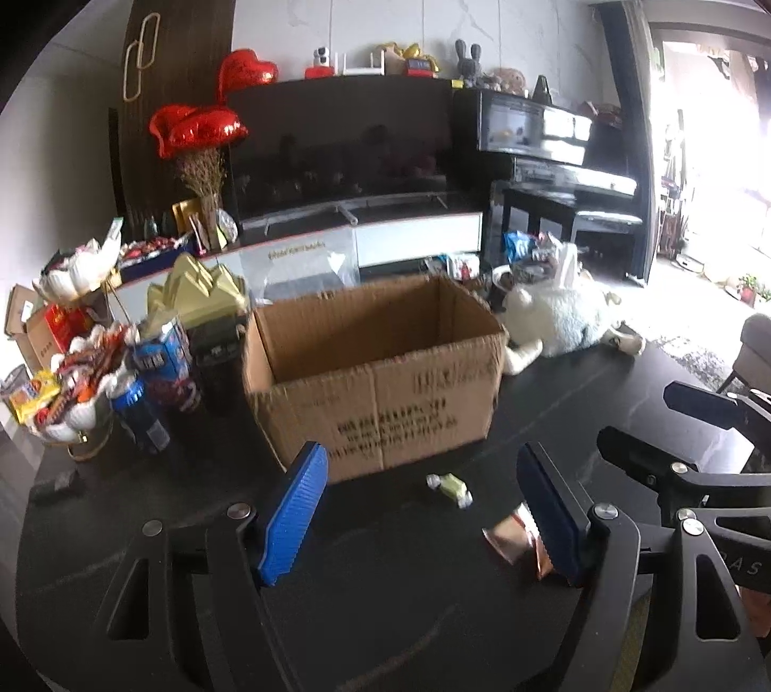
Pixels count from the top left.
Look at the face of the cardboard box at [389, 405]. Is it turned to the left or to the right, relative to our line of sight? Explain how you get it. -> Normal (right, down, forward): (0.28, 0.56, -0.78)
Result: To the right
